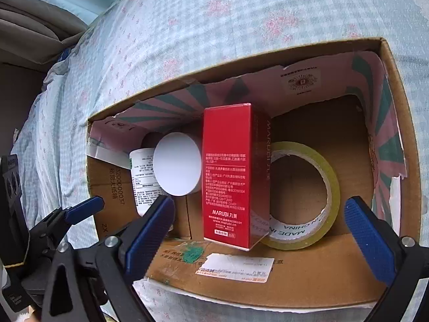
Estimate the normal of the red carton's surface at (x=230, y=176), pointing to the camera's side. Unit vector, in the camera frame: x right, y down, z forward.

[-0.57, 0.01, -0.82]

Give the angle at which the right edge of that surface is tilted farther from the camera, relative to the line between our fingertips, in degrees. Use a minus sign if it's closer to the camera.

-23

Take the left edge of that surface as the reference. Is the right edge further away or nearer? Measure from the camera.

Nearer

